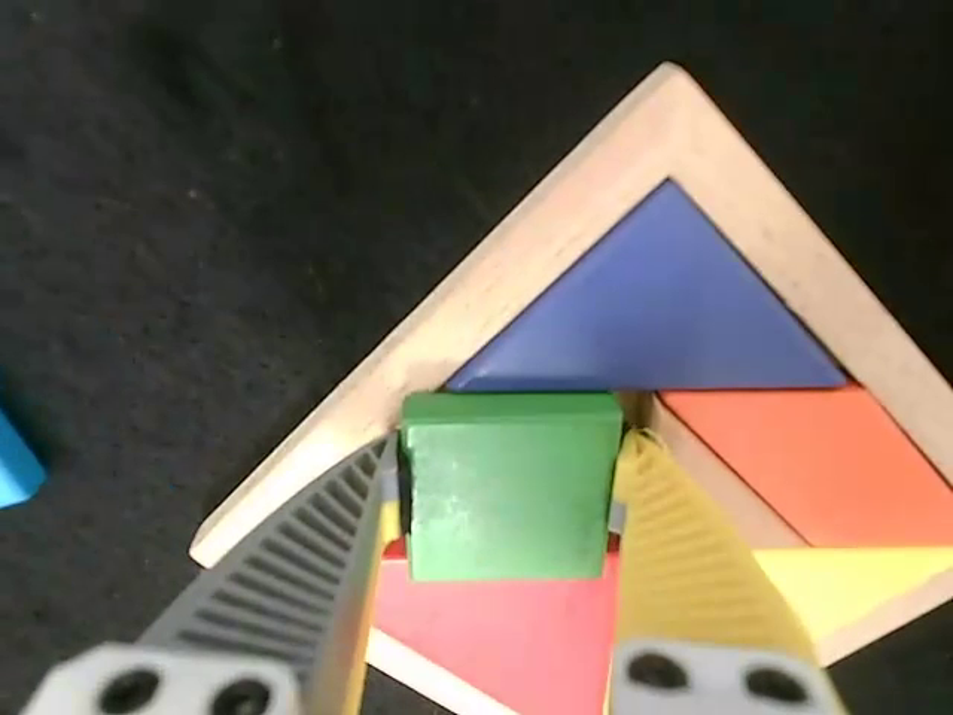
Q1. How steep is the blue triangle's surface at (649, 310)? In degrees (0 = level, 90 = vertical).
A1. 2°.

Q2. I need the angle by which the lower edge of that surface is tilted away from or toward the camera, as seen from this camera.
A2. 29° away from the camera.

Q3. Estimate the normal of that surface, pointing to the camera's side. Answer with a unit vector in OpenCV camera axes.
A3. [-0.01, 0.53, -0.85]

